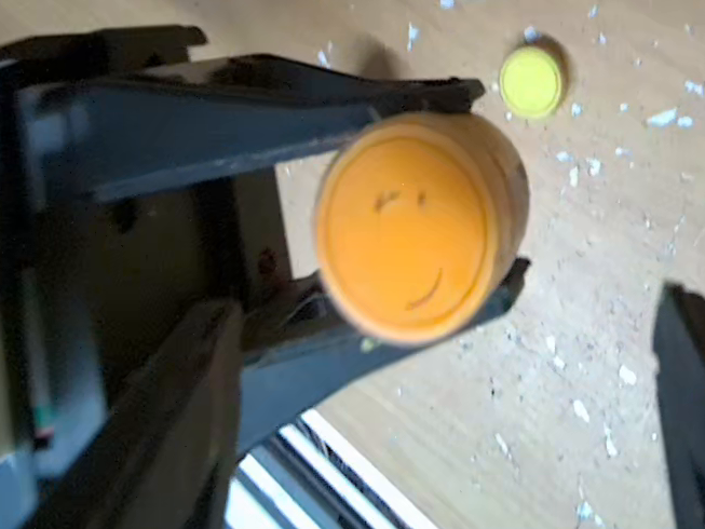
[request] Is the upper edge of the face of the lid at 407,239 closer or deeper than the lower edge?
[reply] closer
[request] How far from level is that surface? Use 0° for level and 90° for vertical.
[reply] 12 degrees
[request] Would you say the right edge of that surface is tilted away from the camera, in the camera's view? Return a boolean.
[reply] false
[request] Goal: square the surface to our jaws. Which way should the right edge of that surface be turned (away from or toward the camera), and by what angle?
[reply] turn it 11 degrees away from the camera
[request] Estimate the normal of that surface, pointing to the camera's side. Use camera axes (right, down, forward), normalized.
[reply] [-0.29, 0.26, -0.92]
